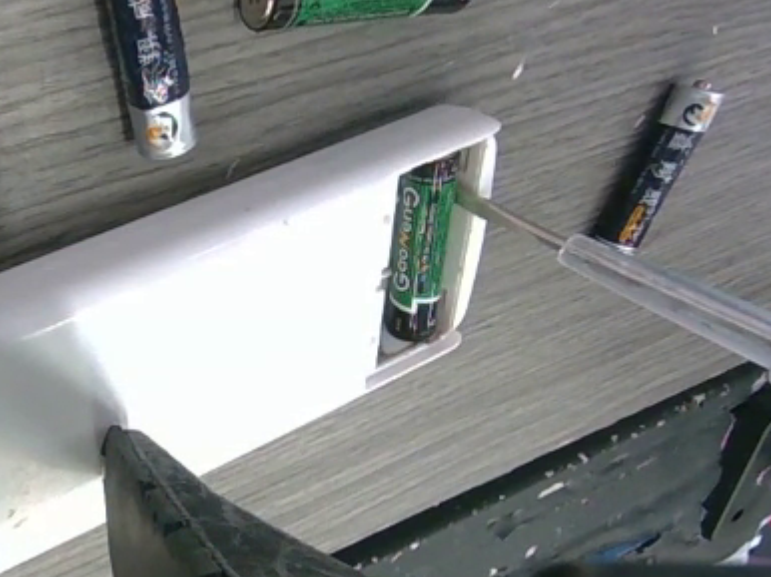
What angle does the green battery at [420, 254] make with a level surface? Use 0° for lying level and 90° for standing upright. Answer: 0 degrees
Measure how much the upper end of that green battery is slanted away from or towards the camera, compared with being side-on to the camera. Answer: Towards by 32 degrees
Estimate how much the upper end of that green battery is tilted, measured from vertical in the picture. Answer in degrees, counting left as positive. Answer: -7
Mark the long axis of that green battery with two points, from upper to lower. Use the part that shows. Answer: [433, 153] and [407, 352]
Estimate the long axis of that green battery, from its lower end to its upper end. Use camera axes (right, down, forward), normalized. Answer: (0.07, -0.83, -0.55)
